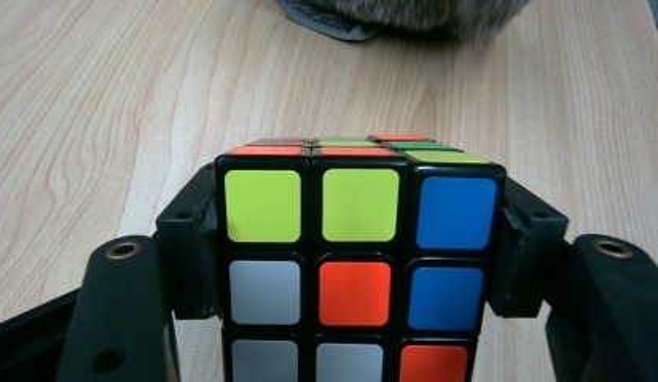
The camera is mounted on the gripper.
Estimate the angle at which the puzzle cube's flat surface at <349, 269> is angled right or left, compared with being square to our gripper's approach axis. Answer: 0°
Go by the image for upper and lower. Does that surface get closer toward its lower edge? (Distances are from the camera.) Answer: no
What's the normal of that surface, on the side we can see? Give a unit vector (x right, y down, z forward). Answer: [0.02, 0.19, -0.98]
